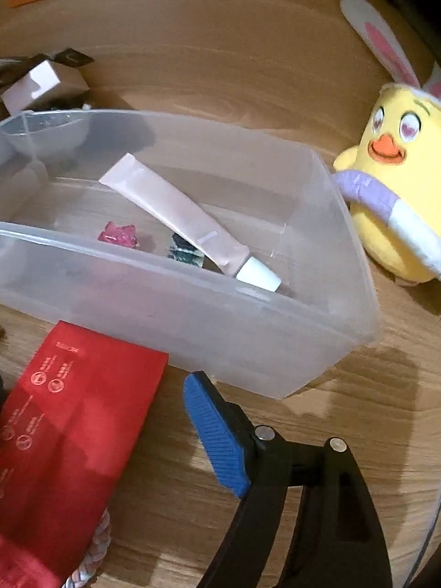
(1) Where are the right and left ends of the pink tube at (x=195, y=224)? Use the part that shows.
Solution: (x=272, y=295) and (x=110, y=163)
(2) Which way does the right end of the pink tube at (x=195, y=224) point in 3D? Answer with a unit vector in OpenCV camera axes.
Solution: x=0.71, y=0.68, z=-0.17
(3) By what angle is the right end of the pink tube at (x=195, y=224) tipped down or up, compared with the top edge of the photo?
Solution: Down by 39°.
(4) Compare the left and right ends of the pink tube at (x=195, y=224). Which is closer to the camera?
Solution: Right.
